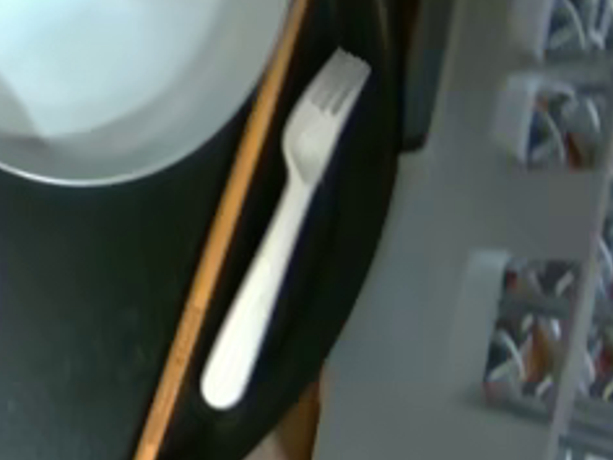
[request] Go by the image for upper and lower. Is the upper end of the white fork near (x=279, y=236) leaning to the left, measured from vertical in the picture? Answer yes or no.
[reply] No
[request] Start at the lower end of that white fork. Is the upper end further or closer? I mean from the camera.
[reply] Further
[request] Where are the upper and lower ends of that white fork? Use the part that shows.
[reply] (x=348, y=53) and (x=214, y=406)
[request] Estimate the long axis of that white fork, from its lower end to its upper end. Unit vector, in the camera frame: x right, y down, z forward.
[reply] (0.32, -0.93, 0.19)
